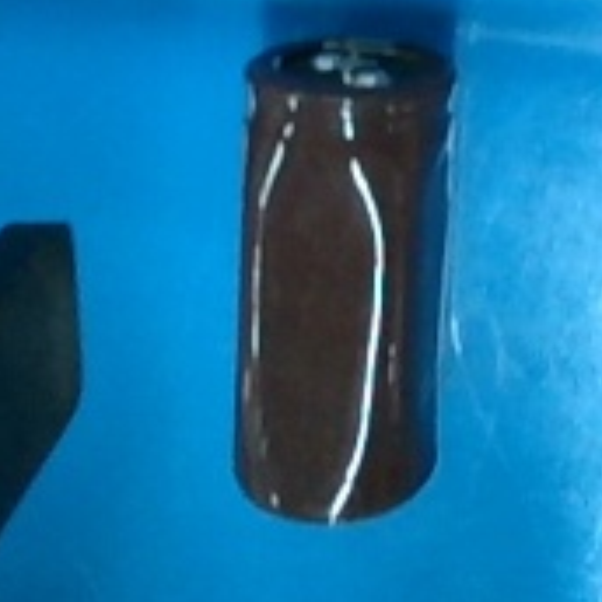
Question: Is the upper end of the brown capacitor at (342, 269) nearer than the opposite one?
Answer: yep

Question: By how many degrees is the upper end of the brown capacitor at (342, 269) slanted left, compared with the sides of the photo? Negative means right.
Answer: -2

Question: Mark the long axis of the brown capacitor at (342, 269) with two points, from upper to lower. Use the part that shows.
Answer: (350, 39) and (334, 523)

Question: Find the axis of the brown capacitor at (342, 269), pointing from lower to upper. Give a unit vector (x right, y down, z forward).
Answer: [0.00, -0.91, -0.41]

